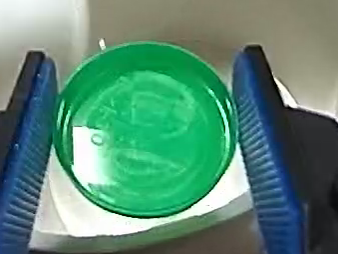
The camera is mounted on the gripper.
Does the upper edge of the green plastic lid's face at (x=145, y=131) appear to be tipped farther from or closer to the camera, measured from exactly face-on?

Farther

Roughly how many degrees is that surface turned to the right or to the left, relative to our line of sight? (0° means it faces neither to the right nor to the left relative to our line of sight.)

3 degrees left

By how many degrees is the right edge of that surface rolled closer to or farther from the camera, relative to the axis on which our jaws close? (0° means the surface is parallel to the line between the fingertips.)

3 degrees closer

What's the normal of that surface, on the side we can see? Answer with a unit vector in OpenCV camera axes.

[-0.01, -0.31, -0.95]

